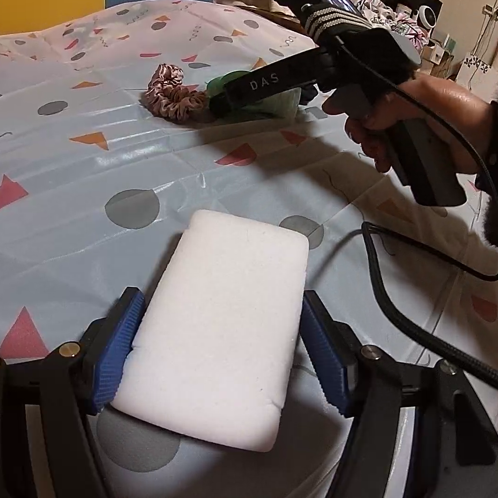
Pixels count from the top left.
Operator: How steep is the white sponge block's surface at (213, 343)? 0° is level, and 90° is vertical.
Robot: 7°
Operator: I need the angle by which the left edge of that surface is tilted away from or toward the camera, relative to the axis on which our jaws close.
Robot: toward by 1°
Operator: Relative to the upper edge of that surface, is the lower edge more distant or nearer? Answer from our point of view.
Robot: nearer
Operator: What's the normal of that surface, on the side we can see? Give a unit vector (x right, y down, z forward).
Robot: x=0.11, y=-0.59, z=-0.80
